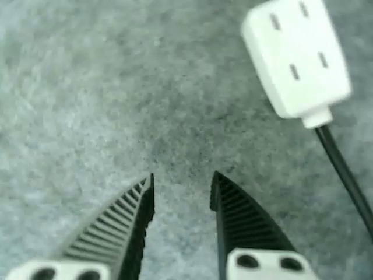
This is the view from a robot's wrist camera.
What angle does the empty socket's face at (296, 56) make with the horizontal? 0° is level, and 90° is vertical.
1 degree
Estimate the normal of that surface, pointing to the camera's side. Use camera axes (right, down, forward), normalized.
(-0.10, 0.09, -0.99)
